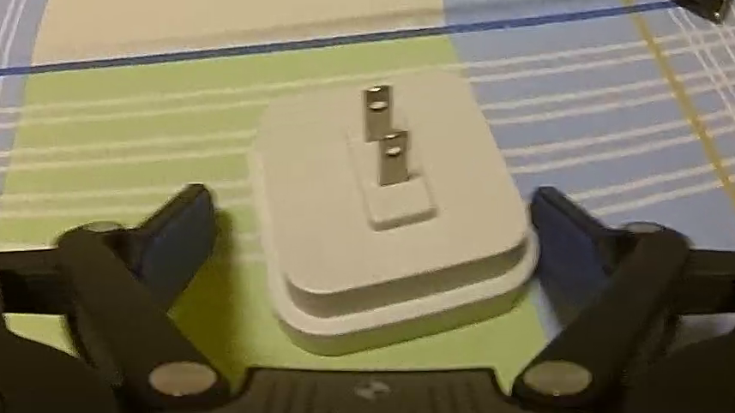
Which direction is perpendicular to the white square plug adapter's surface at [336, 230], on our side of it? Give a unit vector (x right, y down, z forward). x=0.01, y=-0.49, z=-0.87
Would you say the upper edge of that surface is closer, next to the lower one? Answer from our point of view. nope
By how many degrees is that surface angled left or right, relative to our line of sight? 2 degrees left
